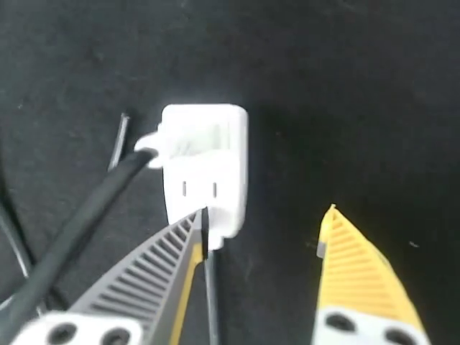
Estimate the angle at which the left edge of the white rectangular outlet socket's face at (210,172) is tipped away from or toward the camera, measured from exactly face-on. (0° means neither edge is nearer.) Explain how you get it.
Normal (right, down, forward): [-0.14, 0.13, -0.98]
Result: 11 degrees away
